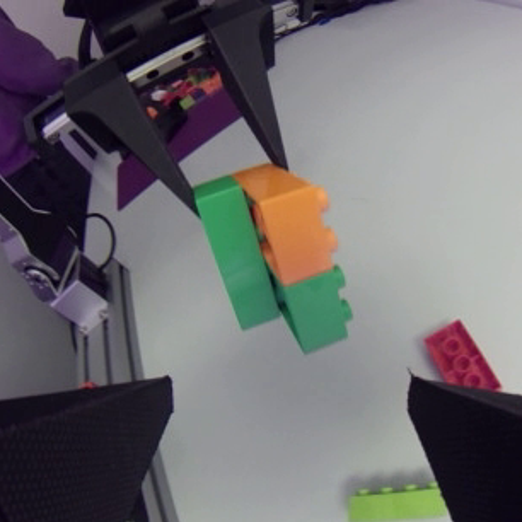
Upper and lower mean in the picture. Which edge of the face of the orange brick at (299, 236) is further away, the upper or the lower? Lower
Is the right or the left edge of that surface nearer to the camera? Left
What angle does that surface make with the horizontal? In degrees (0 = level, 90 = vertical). 75 degrees
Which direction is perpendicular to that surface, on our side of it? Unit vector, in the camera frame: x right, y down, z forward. x=0.23, y=0.37, z=-0.90
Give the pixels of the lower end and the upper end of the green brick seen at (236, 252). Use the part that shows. (262, 323) and (212, 180)
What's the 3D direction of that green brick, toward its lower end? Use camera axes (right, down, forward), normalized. x=0.30, y=0.90, z=0.33
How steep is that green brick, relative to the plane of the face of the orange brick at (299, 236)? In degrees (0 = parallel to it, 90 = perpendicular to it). 6 degrees
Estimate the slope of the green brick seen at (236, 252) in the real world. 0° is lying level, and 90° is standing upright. 61 degrees
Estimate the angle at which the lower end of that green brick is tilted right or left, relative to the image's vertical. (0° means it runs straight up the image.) Right by 19 degrees
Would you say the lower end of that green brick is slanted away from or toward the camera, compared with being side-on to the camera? Away
